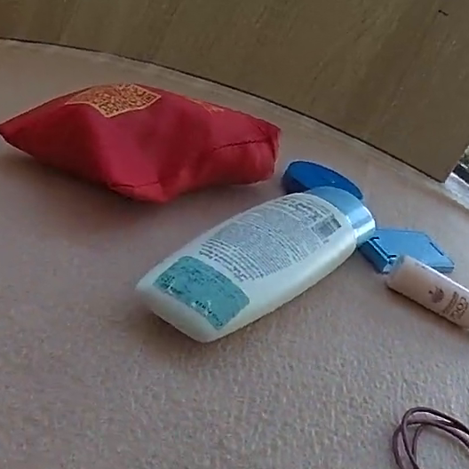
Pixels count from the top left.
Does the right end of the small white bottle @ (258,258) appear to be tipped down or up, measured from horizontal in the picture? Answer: up
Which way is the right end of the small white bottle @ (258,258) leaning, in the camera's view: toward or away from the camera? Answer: away
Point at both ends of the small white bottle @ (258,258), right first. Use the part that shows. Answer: (362,198) and (158,326)
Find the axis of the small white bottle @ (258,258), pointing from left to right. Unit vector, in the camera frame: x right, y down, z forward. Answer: (0.58, -0.34, 0.74)
